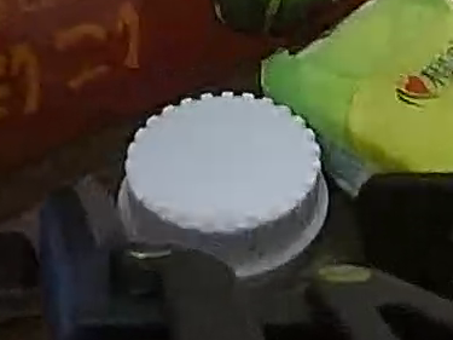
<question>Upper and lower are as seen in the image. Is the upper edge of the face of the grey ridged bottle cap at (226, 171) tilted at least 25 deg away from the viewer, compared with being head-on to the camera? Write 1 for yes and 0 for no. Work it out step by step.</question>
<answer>Normal (right, down, forward): (-0.01, -0.67, -0.74)
Result: 1</answer>
